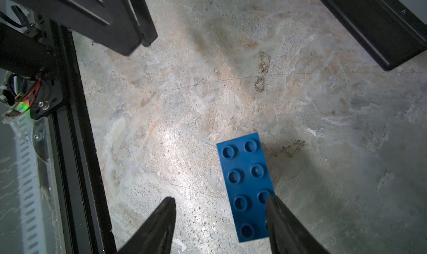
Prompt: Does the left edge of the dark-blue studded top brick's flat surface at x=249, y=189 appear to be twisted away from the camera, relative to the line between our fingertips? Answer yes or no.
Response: yes

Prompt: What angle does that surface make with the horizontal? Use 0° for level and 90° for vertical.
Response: 4°

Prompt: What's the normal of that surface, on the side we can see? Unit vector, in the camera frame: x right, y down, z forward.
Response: [-0.18, -0.20, -0.96]

